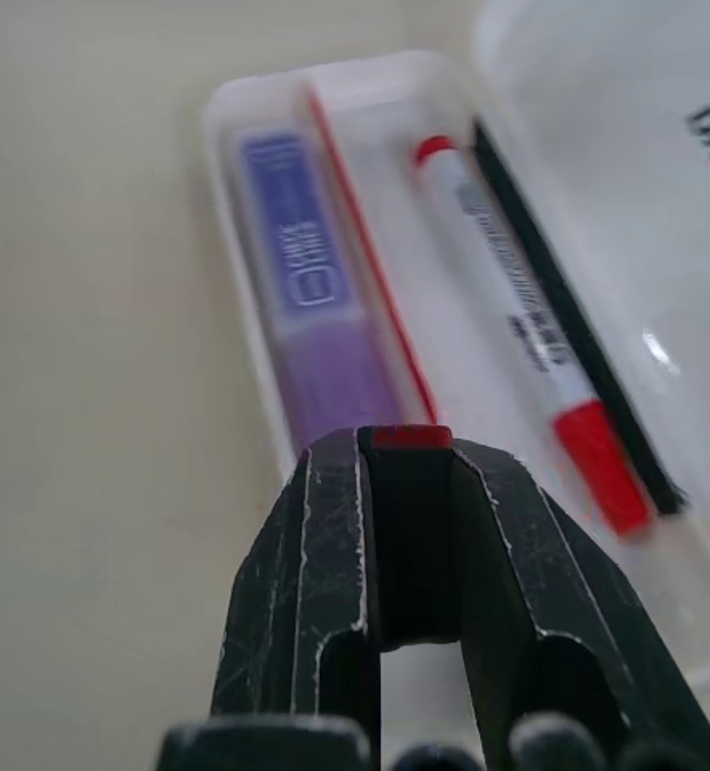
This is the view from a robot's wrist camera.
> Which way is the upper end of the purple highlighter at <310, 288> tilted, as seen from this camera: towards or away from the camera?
Away from the camera
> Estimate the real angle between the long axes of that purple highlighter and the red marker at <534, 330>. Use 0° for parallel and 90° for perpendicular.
5 degrees
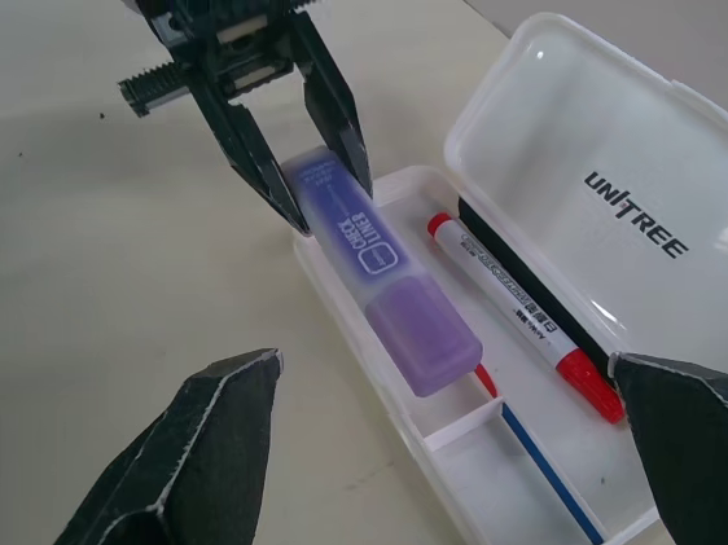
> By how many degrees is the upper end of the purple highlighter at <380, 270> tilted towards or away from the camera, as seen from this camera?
35 degrees away from the camera
